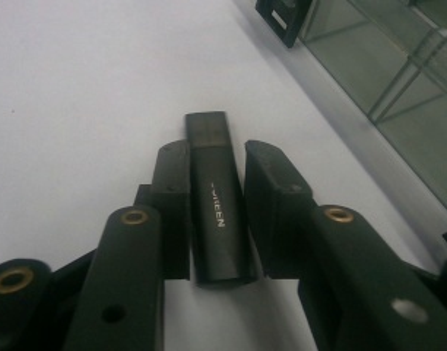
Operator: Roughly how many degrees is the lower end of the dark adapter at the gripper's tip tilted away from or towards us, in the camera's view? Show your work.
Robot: Ends: lower column 228, row 286; upper column 204, row 111
Axis, upper to lower (right, down, forward): [0.13, 0.87, -0.48]
Result: 27 degrees towards us
